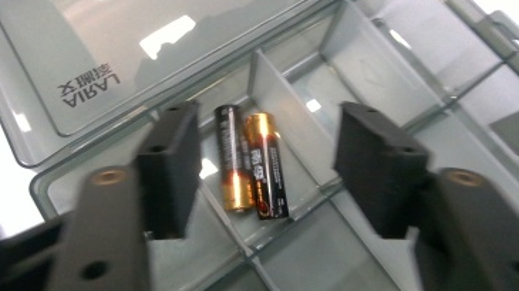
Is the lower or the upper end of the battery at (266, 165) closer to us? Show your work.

Ends: lower (274, 218); upper (259, 113)
Axis, upper to lower (right, down, forward): [0.13, 0.95, -0.28]
Result: the lower end

